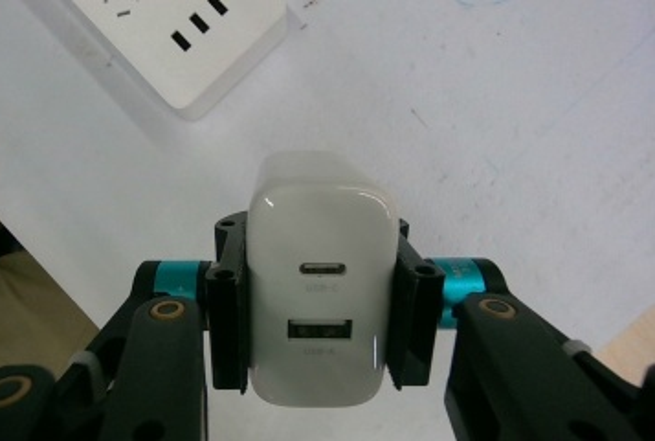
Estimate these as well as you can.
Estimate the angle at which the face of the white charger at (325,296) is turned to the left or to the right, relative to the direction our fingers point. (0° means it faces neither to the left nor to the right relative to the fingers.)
to the left by 2 degrees
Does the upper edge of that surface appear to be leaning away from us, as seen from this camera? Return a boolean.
false
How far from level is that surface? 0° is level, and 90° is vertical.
13 degrees
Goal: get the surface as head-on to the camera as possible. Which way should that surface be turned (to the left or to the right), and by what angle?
turn it to the left by 7 degrees
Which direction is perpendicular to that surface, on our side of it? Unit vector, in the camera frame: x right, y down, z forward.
(0.12, 0.26, -0.96)
